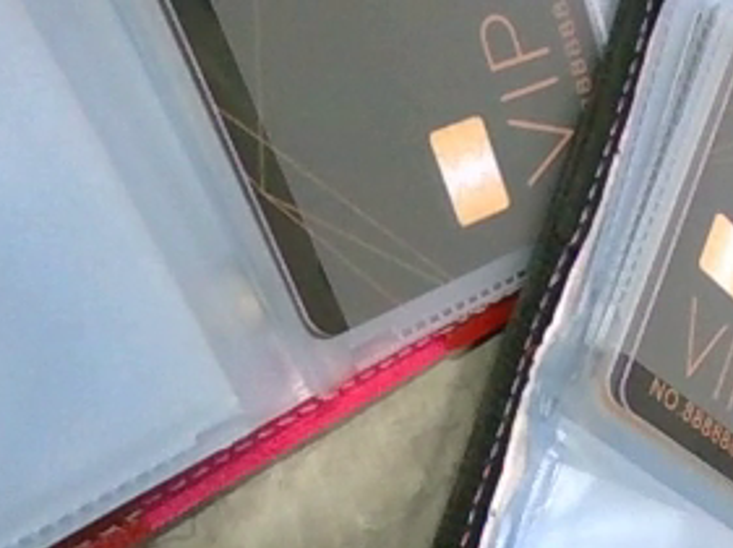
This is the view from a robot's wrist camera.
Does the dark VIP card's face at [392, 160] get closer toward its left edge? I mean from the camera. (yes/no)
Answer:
yes
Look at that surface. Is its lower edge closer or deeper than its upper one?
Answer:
closer
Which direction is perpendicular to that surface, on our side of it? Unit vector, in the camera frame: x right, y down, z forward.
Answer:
[0.51, -0.08, -0.86]
